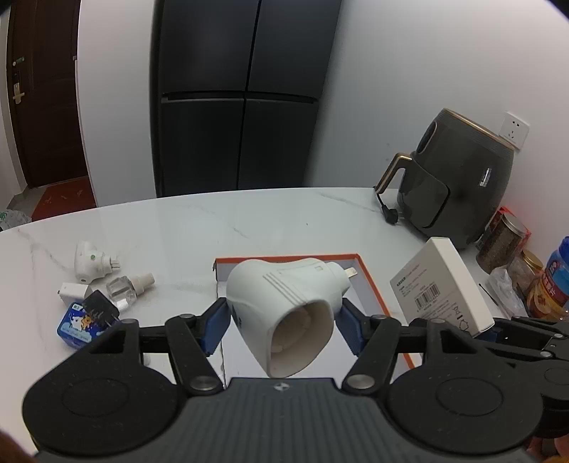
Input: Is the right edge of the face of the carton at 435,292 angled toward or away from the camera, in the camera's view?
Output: Toward.
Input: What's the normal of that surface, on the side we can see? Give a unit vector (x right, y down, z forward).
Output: [-0.92, -0.01, -0.38]
